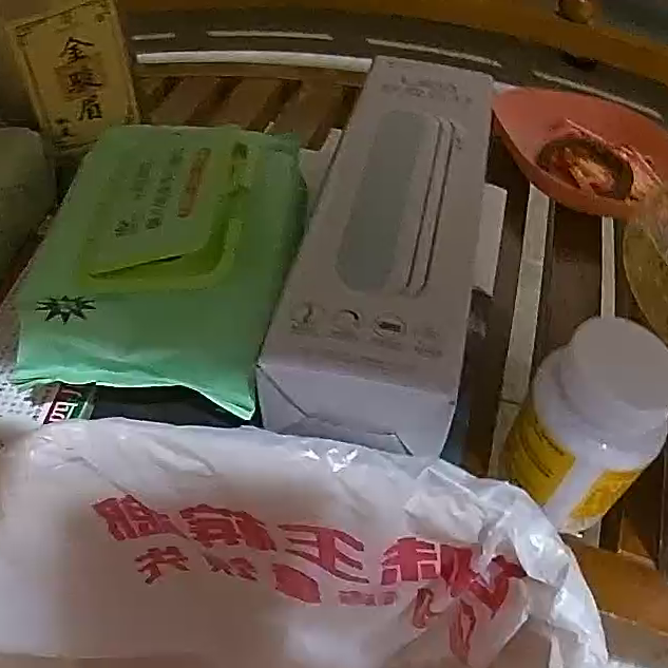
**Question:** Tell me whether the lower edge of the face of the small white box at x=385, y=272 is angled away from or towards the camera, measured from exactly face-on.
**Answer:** Towards.

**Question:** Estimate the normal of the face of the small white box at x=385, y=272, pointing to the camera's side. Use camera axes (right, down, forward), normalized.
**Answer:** x=0.03, y=-0.64, z=-0.77

